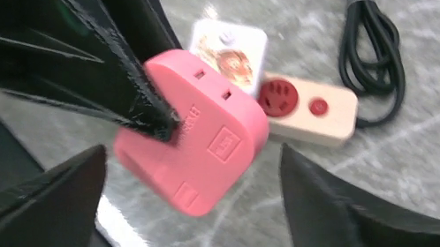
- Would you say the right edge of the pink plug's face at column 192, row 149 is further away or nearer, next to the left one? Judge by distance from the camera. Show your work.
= Normal (right, down, forward): x=-0.43, y=0.43, z=-0.79
Result: Nearer
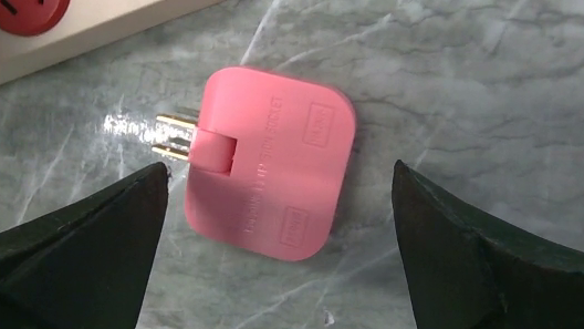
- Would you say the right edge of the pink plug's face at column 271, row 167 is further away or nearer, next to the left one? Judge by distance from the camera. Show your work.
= Normal (right, down, forward): x=-0.20, y=0.22, z=-0.95
Result: Nearer
